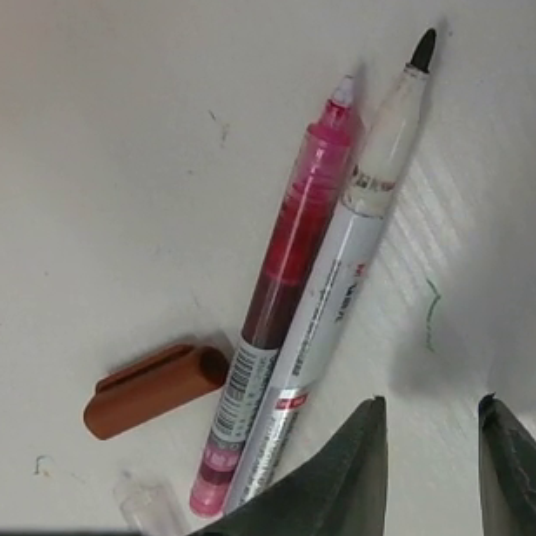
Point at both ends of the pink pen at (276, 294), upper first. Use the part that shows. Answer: (352, 78) and (200, 515)
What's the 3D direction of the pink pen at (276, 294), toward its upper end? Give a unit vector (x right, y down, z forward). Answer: x=0.29, y=-0.85, z=-0.44
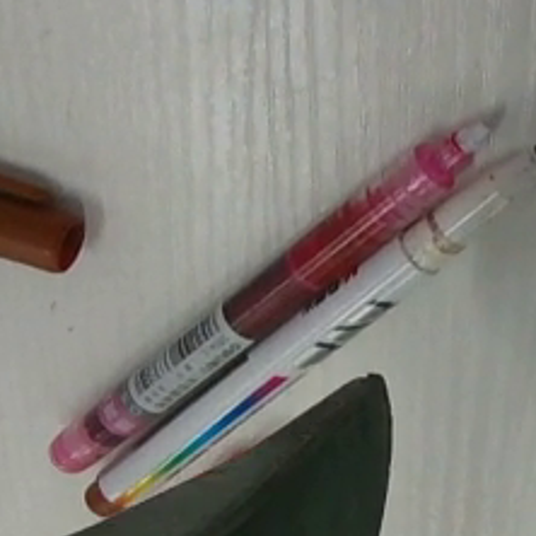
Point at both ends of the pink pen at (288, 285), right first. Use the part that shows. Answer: (491, 124) and (57, 468)
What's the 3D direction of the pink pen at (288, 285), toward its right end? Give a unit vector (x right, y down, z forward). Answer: x=0.62, y=-0.53, z=-0.58
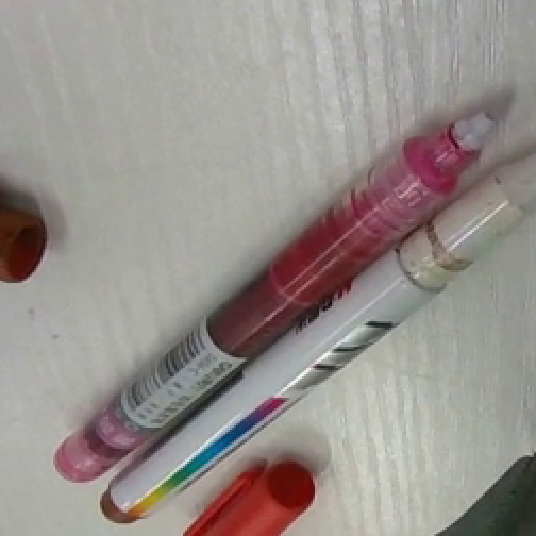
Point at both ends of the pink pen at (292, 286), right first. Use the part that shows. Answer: (493, 121) and (63, 475)
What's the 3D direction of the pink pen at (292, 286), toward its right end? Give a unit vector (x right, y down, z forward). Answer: x=0.54, y=-0.50, z=-0.68
